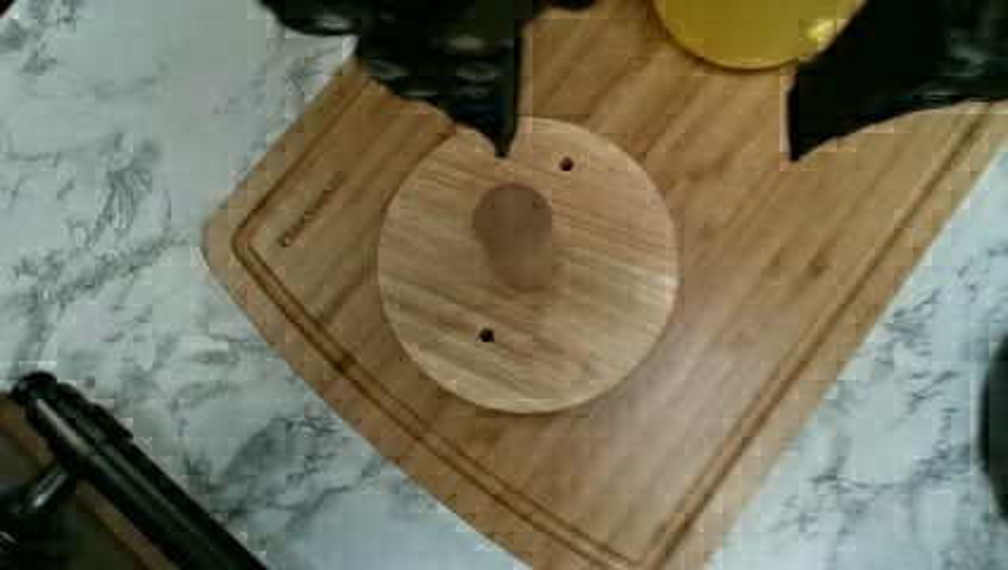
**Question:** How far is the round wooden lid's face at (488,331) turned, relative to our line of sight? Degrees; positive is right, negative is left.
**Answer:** -7

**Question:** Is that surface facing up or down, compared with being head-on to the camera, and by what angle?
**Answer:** 7 degrees up.

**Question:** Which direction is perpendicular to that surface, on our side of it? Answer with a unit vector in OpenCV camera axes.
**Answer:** x=-0.09, y=-0.19, z=-0.98

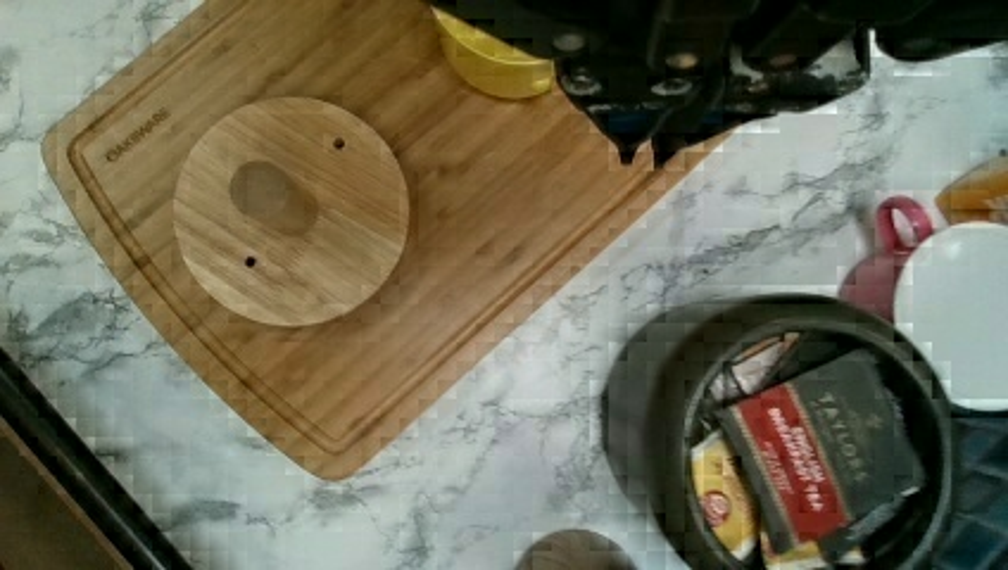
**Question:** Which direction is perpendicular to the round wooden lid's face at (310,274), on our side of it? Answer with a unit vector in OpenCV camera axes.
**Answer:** x=0.04, y=-0.07, z=-1.00

